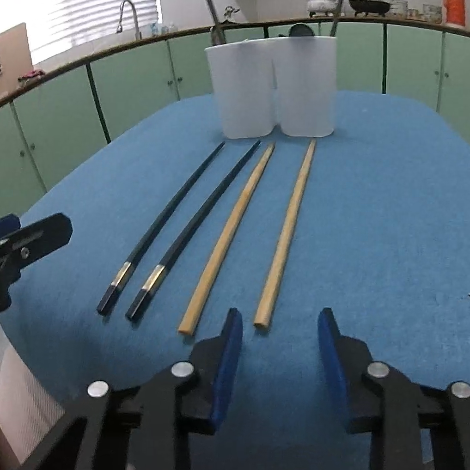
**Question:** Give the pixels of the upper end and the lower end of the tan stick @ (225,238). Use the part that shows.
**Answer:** (272,143) and (183,334)

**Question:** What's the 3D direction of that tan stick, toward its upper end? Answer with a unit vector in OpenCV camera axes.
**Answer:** (0.28, -0.64, 0.71)

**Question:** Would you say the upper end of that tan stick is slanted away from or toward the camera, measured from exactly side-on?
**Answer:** Away from the camera.

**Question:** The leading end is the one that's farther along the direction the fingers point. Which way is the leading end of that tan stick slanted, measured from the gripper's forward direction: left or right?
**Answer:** Right.

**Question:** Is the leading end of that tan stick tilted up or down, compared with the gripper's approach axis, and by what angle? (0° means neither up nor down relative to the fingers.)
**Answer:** Up by 29°.

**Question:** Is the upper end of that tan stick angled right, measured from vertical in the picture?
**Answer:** Yes.

